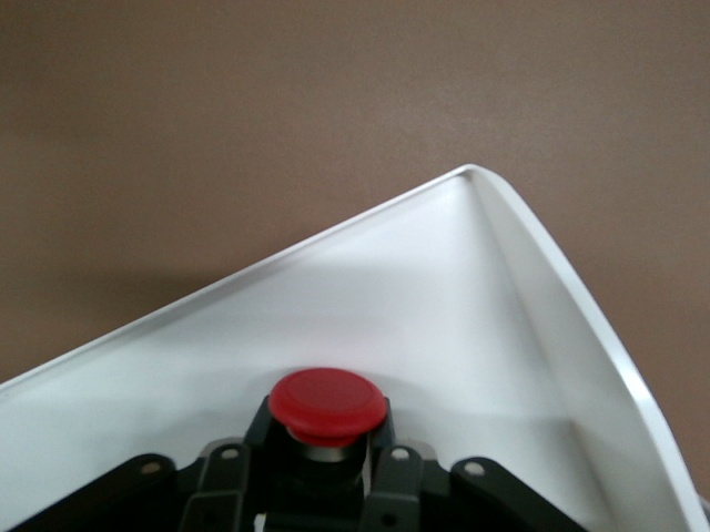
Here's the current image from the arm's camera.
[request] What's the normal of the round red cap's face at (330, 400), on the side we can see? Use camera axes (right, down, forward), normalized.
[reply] (0.10, -0.96, -0.27)
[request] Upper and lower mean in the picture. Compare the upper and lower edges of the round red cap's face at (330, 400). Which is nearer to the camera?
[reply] Lower.
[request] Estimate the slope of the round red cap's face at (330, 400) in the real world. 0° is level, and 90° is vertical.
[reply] 81 degrees.
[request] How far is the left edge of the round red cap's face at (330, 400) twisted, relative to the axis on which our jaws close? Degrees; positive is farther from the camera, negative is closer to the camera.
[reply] -7
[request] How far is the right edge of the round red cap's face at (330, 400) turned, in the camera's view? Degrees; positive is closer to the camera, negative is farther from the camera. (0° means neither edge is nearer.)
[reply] -8
